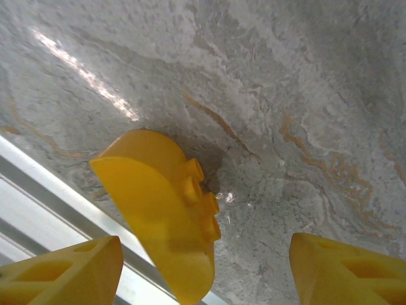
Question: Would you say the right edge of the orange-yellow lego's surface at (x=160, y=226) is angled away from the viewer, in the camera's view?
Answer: no

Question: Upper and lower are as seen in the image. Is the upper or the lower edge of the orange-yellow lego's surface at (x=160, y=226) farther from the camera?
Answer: lower

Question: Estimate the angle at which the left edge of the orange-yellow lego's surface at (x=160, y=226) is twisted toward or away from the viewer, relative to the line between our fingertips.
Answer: 4° away

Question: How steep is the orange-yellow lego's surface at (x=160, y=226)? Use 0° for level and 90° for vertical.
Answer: 4°

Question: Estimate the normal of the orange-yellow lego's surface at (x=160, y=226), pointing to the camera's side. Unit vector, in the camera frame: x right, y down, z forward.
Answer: [-0.08, 0.38, -0.92]

